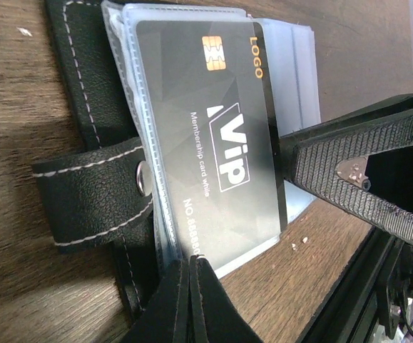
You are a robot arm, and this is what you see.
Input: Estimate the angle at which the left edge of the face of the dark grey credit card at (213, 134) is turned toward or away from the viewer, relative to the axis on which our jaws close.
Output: Toward the viewer by 37°.
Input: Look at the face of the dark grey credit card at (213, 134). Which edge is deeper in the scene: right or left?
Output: The right edge.
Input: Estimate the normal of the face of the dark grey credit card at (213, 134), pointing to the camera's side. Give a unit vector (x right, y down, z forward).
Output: (0.65, 0.07, -0.76)
